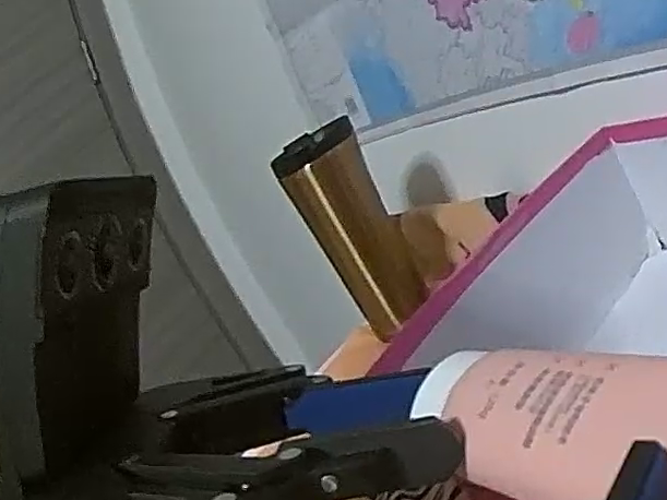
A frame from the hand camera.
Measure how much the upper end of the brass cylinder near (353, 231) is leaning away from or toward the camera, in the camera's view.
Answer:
Toward by 18°
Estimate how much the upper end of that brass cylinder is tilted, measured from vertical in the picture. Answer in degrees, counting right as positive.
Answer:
-28
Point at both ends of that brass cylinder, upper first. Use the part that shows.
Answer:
(305, 133) and (407, 326)
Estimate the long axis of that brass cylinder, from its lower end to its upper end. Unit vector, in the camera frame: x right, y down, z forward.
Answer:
x=-0.50, y=-0.81, z=-0.31
